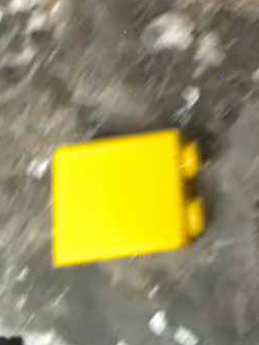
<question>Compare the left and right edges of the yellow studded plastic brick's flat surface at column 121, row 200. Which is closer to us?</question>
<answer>Right</answer>
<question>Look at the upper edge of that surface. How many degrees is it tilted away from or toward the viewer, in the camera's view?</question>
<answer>3° away</answer>
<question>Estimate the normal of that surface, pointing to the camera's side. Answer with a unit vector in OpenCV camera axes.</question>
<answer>x=-0.23, y=-0.08, z=-0.97</answer>
